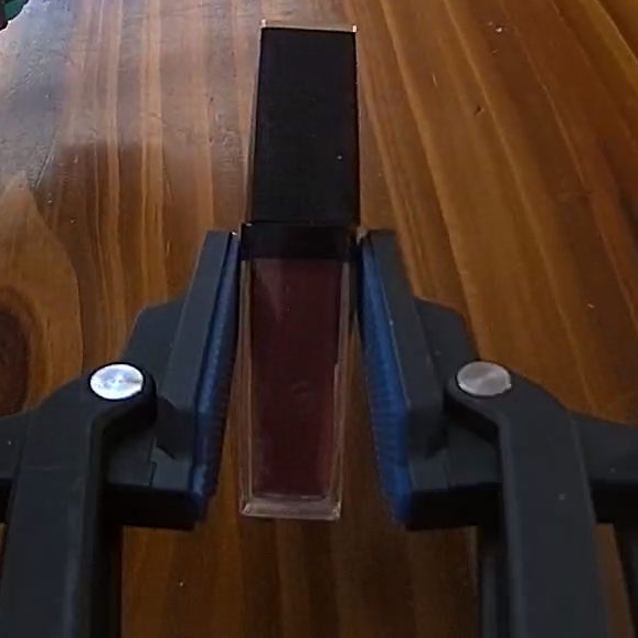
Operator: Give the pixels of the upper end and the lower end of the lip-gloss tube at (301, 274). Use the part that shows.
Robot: (318, 28) and (281, 518)
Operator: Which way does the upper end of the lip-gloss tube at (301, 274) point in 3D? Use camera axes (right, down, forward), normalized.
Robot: x=0.07, y=-1.00, z=-0.05
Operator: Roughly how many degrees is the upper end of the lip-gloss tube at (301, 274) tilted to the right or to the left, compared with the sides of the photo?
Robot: 4 degrees to the right.
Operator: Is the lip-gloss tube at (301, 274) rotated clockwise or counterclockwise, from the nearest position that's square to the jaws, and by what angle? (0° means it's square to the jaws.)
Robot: 5 degrees clockwise.
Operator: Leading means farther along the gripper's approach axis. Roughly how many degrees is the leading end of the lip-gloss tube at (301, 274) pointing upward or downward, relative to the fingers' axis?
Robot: 58 degrees upward.
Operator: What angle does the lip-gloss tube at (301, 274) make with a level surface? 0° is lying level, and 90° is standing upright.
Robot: 23 degrees.
